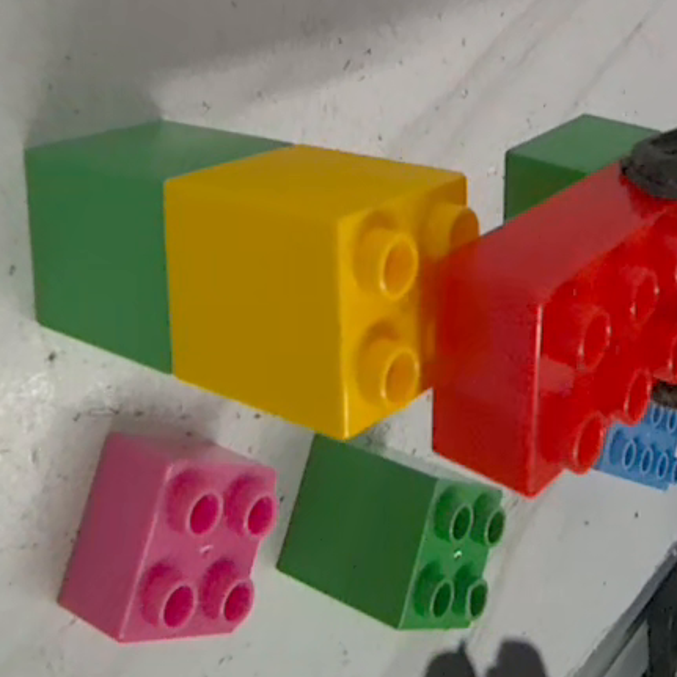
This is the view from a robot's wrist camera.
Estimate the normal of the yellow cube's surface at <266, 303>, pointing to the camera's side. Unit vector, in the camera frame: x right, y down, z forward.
[-0.65, 0.32, -0.69]

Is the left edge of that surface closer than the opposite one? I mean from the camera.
no

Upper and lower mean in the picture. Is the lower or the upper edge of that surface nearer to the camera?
upper

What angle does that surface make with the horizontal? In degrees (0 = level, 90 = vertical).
89°

